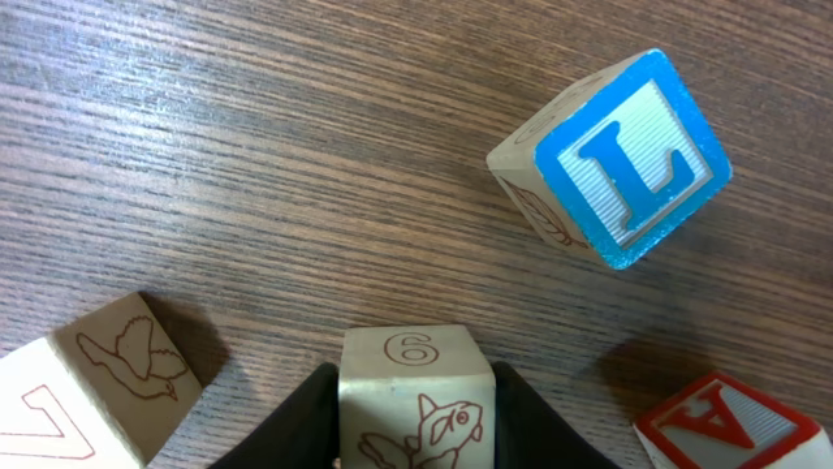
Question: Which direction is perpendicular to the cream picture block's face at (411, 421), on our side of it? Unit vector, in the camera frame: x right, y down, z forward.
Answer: (0.07, 0.09, -0.99)

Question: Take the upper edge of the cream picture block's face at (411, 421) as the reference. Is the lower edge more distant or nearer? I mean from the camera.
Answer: More distant.

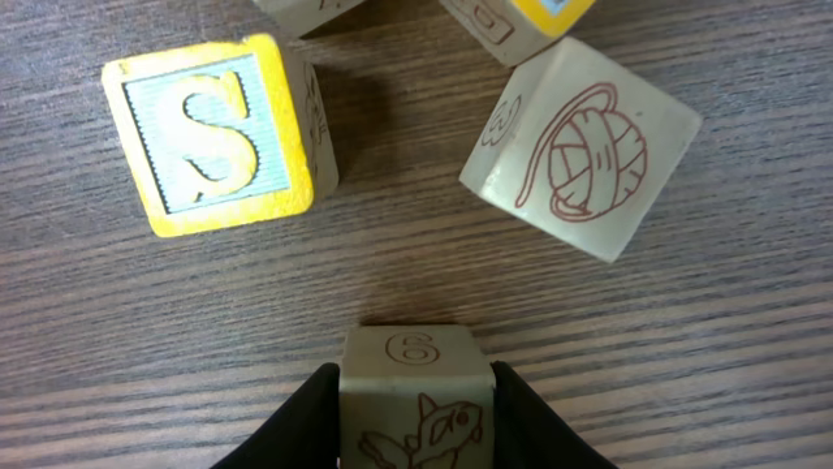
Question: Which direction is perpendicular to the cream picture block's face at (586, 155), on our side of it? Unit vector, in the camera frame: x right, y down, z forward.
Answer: (0.04, 0.22, -0.97)

